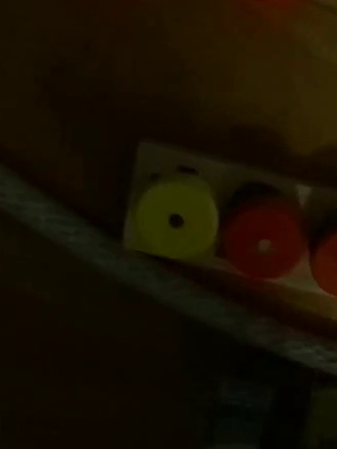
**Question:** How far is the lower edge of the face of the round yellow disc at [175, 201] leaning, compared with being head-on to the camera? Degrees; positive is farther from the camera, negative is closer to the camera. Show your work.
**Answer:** Normal (right, down, forward): x=-0.18, y=0.32, z=-0.93
Result: 17

